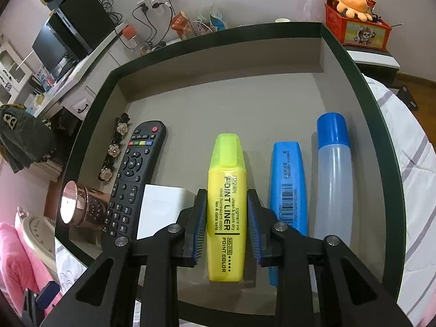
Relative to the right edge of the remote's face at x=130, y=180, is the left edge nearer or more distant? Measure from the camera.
more distant

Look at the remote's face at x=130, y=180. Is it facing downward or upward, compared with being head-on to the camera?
up

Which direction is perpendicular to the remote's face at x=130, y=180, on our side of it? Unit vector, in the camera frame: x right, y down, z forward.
x=-0.31, y=-0.40, z=-0.86

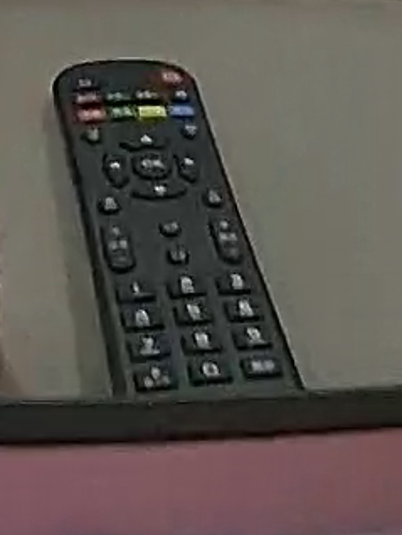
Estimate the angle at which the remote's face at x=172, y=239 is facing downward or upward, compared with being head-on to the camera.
up by 44°

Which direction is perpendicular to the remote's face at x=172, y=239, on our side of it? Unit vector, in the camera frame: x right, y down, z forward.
x=0.16, y=-0.67, z=-0.72

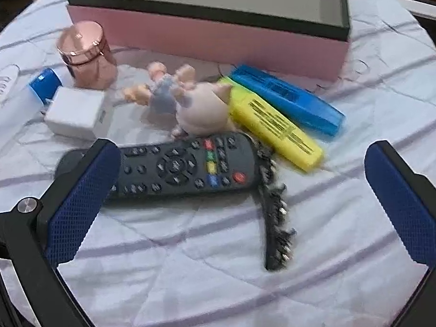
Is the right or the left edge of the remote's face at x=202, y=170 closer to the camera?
right

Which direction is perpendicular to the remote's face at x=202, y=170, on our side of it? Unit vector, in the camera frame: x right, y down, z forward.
x=-0.11, y=-0.40, z=-0.91

